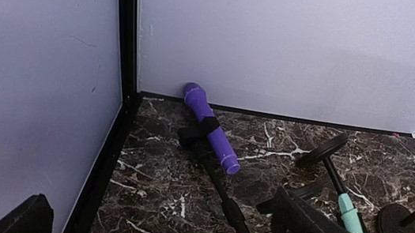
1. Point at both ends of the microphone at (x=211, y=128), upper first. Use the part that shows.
(x=187, y=83) and (x=235, y=172)
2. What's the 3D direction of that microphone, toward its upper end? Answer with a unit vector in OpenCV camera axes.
(-0.36, -0.67, 0.65)
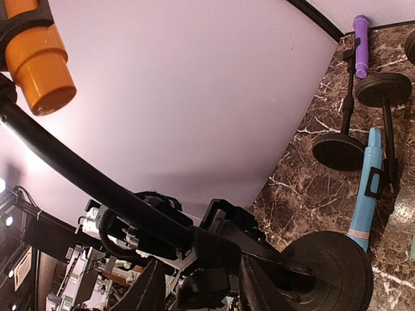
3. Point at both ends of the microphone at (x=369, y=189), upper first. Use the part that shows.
(x=375, y=127) and (x=355, y=249)
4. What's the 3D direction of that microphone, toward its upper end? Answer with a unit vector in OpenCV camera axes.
(0.24, -0.96, 0.12)
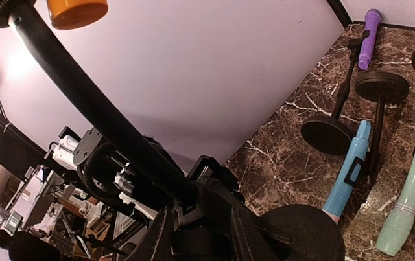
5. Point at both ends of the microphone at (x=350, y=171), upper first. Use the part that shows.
(x=367, y=120) and (x=327, y=219)
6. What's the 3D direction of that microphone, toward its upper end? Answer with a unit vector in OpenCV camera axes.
(0.45, -0.89, 0.04)
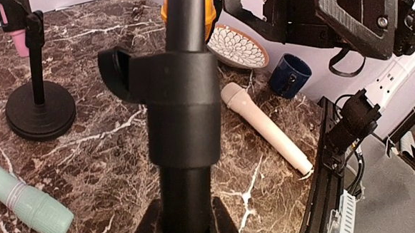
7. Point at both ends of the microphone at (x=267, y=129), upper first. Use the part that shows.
(x=224, y=86) and (x=310, y=172)
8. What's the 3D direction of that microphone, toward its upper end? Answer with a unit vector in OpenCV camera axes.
(-0.67, -0.71, 0.20)
